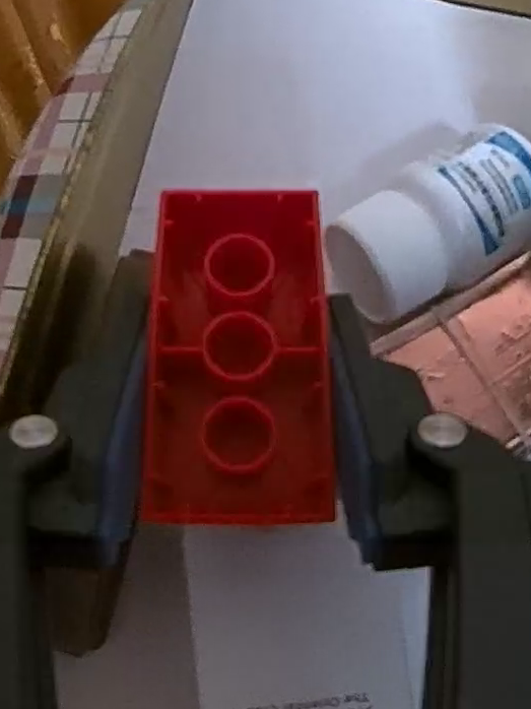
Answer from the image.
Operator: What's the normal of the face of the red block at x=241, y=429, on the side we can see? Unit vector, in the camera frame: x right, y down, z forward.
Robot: [0.03, -0.30, -0.95]
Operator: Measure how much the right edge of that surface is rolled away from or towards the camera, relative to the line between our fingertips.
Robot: 1 degree towards the camera
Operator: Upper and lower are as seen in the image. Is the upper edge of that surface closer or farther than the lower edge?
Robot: farther
